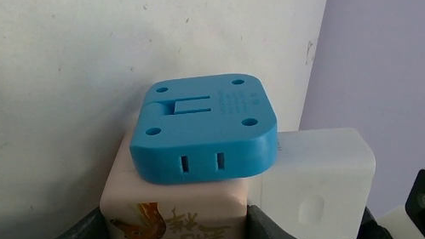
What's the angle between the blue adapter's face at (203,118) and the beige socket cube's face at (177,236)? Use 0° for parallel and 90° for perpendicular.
83°
